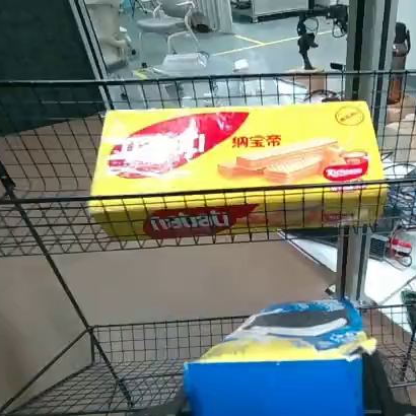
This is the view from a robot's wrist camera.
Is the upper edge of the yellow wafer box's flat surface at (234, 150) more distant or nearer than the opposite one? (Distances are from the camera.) More distant
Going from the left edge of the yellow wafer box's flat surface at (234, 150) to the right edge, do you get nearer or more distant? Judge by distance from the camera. Nearer
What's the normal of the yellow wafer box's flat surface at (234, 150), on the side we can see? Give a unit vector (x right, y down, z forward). (-0.19, -0.58, -0.79)
